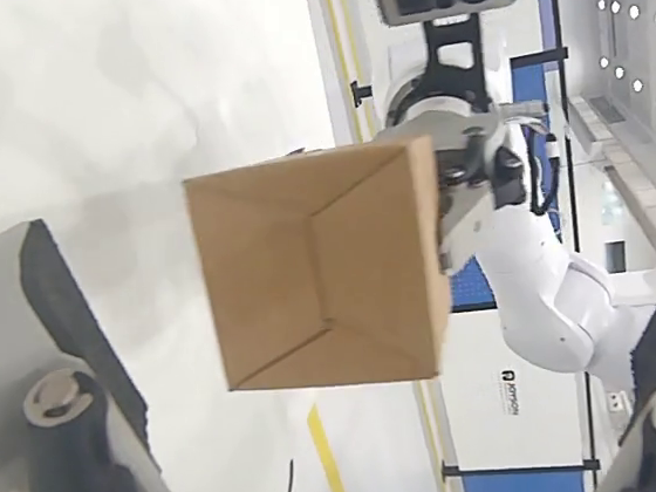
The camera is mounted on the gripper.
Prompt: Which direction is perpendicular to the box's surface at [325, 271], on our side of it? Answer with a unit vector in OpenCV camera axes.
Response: [-0.29, 0.30, -0.91]

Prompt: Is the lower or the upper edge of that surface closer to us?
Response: The upper edge.

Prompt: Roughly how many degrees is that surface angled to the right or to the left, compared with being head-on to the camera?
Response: To the left by 18 degrees.

